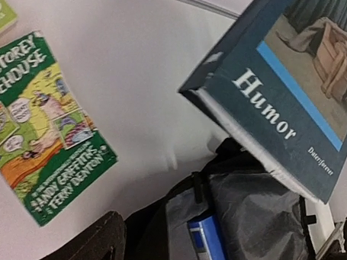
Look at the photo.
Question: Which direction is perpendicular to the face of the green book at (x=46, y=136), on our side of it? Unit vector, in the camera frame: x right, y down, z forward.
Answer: (0.56, -0.23, -0.80)

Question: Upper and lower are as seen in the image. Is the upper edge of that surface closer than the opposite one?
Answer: No.

